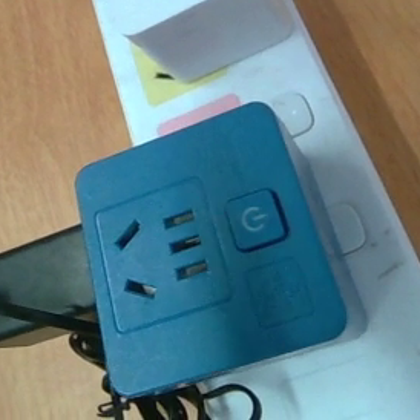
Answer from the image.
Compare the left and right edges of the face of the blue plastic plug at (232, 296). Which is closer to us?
right
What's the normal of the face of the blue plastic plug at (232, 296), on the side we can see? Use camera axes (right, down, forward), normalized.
x=-0.29, y=-0.16, z=-0.94
